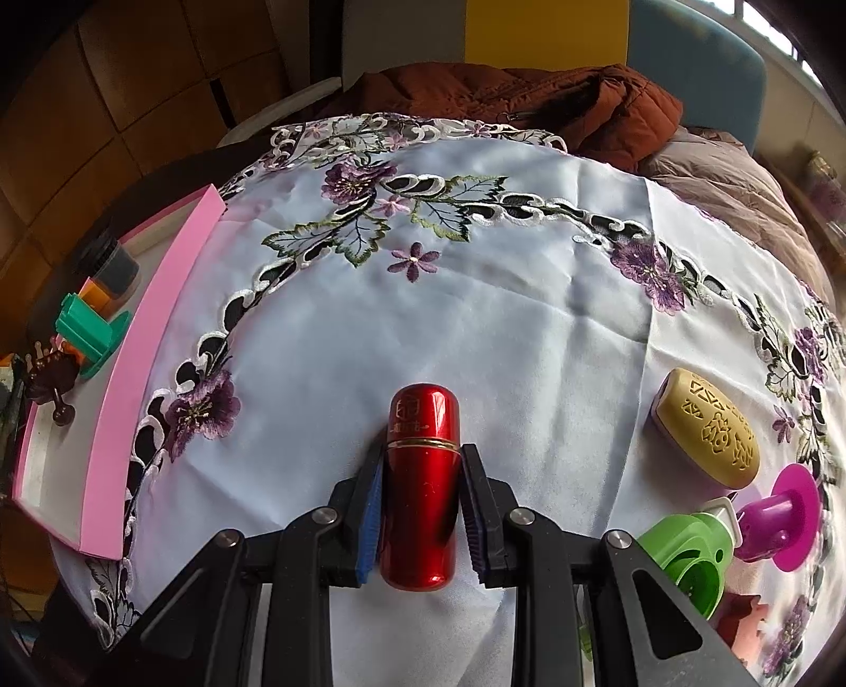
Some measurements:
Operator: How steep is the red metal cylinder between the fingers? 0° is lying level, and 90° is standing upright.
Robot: 7°
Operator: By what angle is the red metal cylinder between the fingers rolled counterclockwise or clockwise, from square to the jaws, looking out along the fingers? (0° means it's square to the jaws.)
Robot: 4° clockwise
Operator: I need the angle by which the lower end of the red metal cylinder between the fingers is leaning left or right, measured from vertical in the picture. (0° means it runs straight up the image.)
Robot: 3° left
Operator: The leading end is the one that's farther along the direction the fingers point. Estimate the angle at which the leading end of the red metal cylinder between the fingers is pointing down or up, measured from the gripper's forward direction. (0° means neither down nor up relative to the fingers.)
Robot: 55° up
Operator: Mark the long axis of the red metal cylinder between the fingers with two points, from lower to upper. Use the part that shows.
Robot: [413, 591] and [425, 383]
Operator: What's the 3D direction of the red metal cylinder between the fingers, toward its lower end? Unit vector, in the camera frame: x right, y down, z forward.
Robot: [-0.05, 0.90, -0.42]
